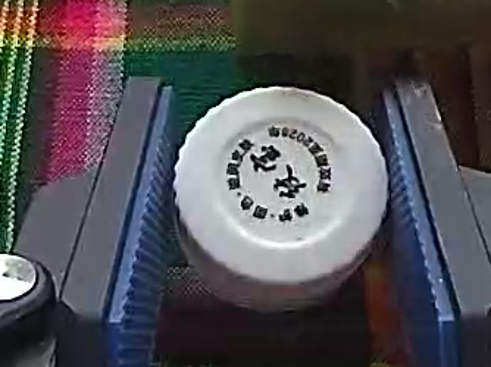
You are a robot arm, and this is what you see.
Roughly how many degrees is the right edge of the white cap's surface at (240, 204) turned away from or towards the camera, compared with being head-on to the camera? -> 1° away.
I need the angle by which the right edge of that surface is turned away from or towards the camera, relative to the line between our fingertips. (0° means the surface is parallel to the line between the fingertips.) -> 2° away.
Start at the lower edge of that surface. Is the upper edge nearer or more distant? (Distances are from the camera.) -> More distant.
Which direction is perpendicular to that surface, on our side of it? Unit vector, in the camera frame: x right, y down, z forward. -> x=0.02, y=-0.30, z=-0.95
